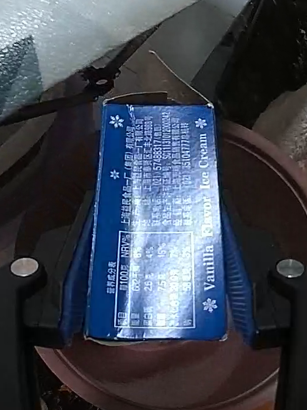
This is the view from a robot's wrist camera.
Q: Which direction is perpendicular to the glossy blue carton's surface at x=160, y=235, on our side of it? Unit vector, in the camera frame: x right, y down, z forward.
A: [0.01, -0.39, -0.92]
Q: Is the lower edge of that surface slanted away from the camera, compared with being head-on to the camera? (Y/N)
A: N
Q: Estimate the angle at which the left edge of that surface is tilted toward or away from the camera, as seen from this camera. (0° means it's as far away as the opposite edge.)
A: Toward by 2°
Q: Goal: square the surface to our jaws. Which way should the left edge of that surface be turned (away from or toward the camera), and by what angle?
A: 0°
